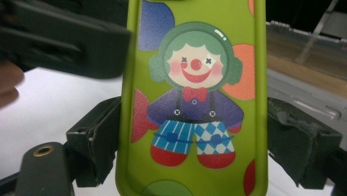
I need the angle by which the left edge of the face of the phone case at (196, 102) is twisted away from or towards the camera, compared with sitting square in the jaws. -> 3 degrees away
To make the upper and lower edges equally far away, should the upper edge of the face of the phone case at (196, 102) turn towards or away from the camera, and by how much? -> Turn it 5 degrees towards the camera
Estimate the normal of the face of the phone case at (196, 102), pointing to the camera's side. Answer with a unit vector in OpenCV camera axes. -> [-0.04, -0.11, -0.99]
